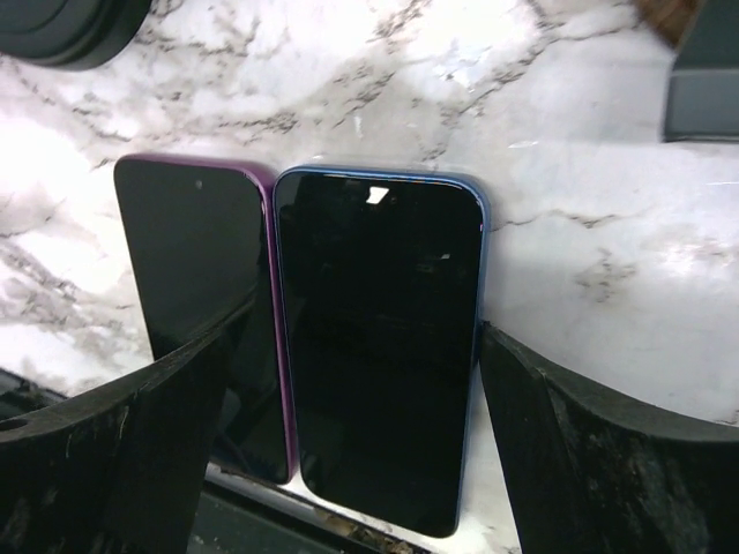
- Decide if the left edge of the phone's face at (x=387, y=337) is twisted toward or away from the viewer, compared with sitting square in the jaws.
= away
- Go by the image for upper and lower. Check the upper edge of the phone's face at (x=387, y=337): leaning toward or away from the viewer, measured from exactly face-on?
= toward
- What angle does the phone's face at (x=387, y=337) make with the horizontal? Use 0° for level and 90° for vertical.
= 2 degrees
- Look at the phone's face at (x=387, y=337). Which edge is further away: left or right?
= left
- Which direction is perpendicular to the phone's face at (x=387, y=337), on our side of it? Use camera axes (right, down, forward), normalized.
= (-0.36, 0.38, -0.85)
